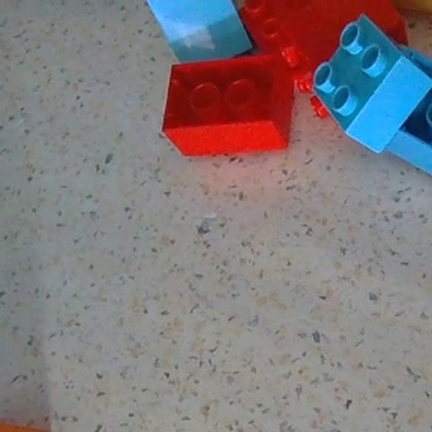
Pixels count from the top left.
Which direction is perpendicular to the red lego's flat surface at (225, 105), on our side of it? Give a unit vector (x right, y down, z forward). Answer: [-0.42, -0.46, -0.78]
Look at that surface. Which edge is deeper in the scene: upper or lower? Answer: upper
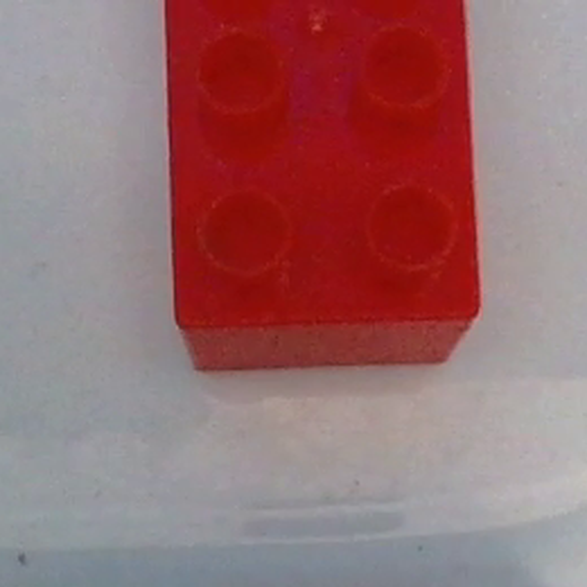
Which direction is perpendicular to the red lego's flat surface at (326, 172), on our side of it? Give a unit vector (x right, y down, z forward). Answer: [-0.01, -0.28, -0.96]
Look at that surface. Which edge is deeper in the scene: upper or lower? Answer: upper
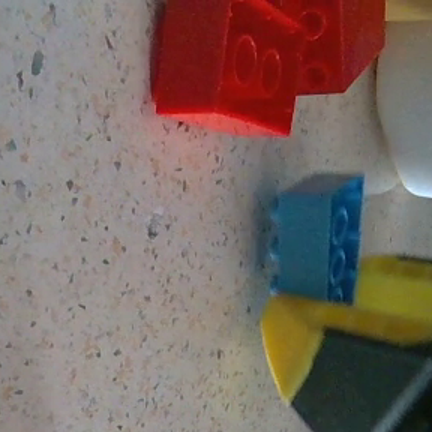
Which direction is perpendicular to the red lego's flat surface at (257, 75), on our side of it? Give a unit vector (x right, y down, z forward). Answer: [0.86, 0.07, -0.50]
